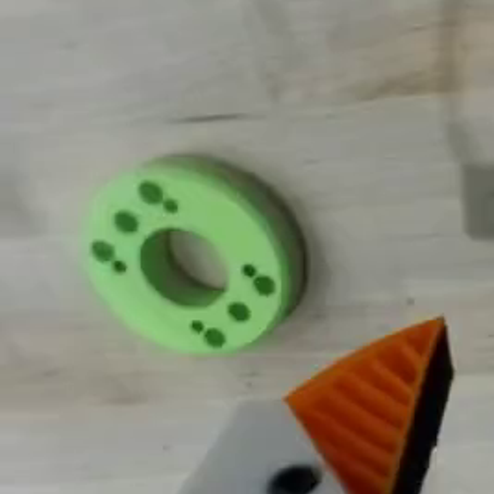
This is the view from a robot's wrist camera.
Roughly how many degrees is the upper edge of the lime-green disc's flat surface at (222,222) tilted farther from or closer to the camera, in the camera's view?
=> Closer to the camera by 21 degrees.
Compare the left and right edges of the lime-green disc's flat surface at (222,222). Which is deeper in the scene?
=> The left edge.
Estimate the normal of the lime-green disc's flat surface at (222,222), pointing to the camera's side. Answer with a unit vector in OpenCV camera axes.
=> [-0.44, 0.35, -0.83]
